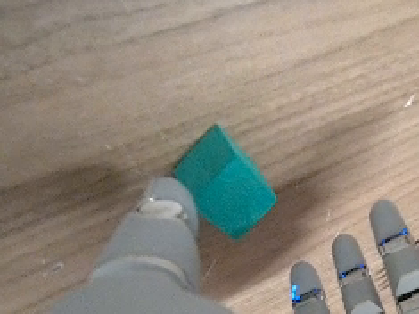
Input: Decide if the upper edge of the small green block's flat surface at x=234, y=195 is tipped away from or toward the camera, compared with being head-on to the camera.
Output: toward the camera
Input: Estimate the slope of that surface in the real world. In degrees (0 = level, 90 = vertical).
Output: 3 degrees
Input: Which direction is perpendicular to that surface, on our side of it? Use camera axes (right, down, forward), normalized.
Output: [0.25, 0.36, -0.90]
